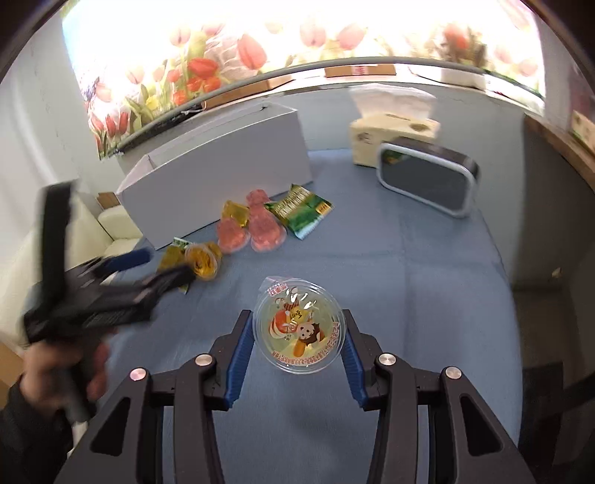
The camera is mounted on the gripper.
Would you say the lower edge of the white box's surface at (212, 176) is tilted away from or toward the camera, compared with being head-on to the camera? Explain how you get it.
Normal (right, down, forward): x=0.34, y=0.60, z=-0.73
Result: away from the camera
